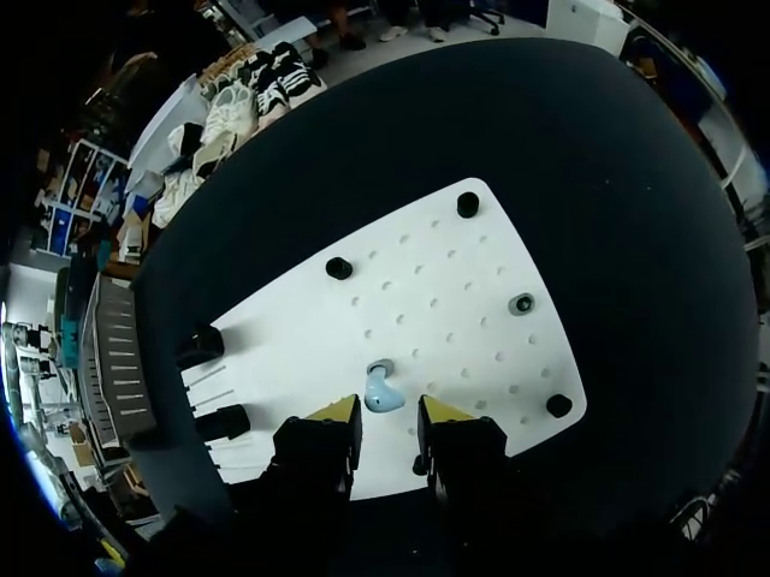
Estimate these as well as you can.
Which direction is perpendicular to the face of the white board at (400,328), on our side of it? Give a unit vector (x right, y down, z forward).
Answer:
(-0.25, -0.15, -0.96)
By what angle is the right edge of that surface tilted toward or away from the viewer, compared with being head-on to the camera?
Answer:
Toward by 11 deg.
